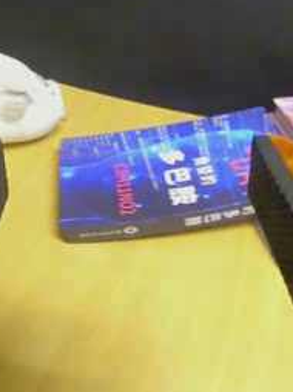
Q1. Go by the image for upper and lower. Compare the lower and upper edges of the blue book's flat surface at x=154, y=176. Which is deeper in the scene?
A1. the upper edge

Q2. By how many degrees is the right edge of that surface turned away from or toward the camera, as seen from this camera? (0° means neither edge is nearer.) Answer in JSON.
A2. {"direction": "toward", "degrees": 8}

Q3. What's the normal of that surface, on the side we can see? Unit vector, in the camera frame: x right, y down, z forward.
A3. [-0.11, -0.61, -0.79]

